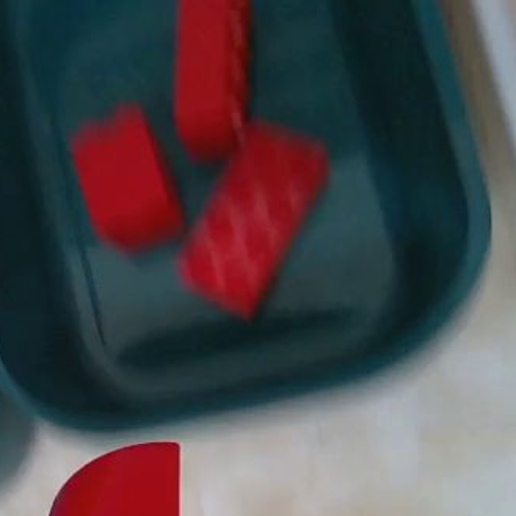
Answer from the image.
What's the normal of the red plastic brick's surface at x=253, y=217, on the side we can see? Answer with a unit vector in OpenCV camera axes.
x=-0.09, y=-0.20, z=-0.98
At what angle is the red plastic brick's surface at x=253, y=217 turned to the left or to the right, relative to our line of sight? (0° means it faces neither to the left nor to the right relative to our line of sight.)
6° to the left
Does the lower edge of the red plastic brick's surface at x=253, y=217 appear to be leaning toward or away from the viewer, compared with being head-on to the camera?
toward the viewer
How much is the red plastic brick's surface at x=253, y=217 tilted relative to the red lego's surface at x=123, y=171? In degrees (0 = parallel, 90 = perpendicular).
1°
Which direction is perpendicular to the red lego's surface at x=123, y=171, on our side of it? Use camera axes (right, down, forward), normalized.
x=-0.09, y=-0.22, z=-0.97
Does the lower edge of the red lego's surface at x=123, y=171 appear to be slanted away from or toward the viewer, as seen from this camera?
toward the viewer
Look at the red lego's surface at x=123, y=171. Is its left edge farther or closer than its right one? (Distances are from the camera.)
farther
